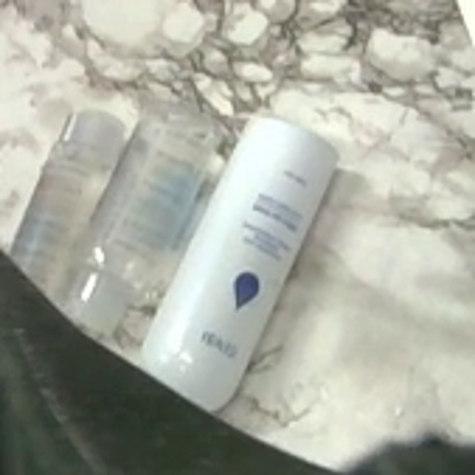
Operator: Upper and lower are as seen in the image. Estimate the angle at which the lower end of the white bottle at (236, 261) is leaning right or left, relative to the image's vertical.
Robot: 23 degrees left
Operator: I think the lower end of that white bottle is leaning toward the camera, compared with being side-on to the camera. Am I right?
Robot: yes
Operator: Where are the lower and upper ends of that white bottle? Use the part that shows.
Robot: (178, 396) and (294, 126)
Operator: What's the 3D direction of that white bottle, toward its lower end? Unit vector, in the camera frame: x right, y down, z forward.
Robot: (-0.38, 0.89, -0.24)
